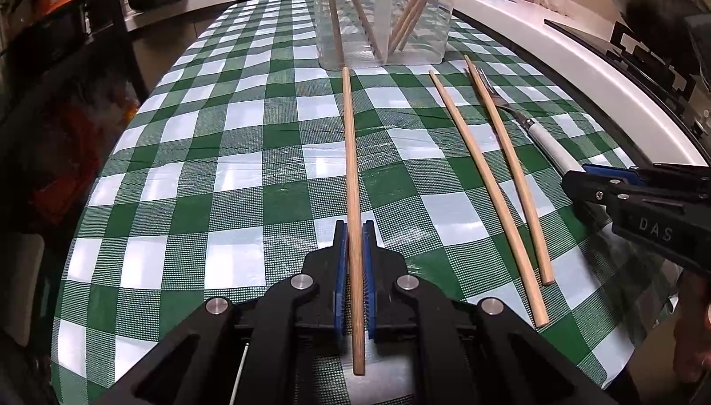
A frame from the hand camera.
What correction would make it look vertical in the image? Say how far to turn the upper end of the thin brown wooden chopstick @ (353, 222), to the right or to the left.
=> turn it 3 deg to the right
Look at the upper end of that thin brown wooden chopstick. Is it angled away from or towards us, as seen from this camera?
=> away from us
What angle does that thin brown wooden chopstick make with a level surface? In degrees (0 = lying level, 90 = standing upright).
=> 0 deg
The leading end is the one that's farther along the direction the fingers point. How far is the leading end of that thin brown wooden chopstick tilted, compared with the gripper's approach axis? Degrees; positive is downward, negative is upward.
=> -29
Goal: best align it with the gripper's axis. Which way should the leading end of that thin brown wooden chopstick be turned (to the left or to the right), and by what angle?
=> turn it 2 deg to the right
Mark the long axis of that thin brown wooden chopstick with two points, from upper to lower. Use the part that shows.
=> (347, 67) and (361, 375)
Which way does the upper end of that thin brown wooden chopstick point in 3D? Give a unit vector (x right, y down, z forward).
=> x=-0.04, y=-0.79, z=0.61
